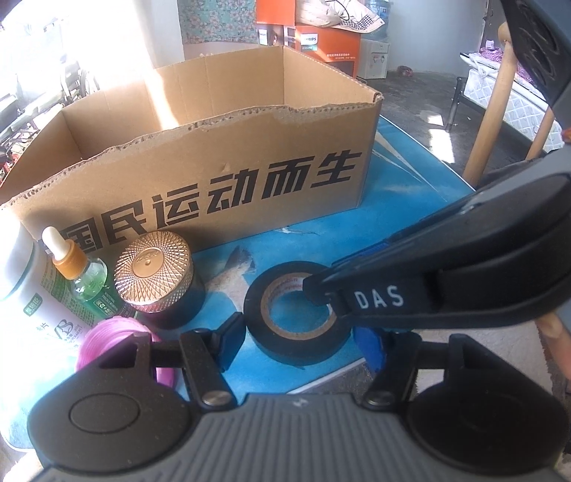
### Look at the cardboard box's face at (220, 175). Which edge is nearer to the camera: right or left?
left

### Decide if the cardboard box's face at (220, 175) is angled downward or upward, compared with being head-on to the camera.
down

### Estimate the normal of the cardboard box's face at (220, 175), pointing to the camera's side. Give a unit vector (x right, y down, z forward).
[0.33, 0.75, -0.58]

